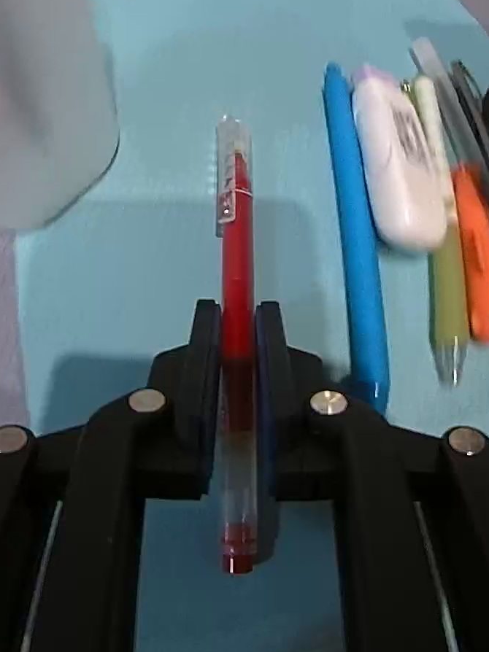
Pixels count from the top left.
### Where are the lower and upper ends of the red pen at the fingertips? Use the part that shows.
242,574 and 234,116

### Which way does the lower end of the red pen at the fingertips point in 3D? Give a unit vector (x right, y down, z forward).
(0.02, 0.96, -0.29)

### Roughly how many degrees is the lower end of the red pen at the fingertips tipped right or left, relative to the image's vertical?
1 deg right.

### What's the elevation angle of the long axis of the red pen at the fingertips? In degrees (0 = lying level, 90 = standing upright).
0 deg.

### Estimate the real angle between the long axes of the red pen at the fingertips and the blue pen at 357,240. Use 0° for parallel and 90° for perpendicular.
3 deg.

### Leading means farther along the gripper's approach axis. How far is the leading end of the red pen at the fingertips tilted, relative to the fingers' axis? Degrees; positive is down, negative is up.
-42

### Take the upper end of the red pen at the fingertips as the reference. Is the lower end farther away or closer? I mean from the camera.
Closer.

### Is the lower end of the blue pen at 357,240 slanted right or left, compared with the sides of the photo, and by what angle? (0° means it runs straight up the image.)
7 deg right.

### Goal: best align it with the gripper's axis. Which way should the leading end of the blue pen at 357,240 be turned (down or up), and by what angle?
Turn it 45 deg down.

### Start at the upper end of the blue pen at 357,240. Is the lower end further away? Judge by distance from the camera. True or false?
False.

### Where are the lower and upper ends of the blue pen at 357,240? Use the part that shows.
373,417 and 330,63

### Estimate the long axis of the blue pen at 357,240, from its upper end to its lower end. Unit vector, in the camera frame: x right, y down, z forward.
(0.00, 0.97, -0.24)

